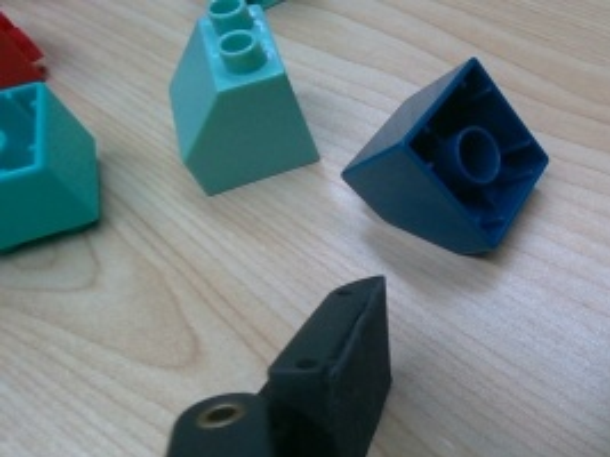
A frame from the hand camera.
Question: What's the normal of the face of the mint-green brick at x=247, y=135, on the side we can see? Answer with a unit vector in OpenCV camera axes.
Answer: [0.20, 0.69, -0.70]

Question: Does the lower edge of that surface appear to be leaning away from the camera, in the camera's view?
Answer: yes

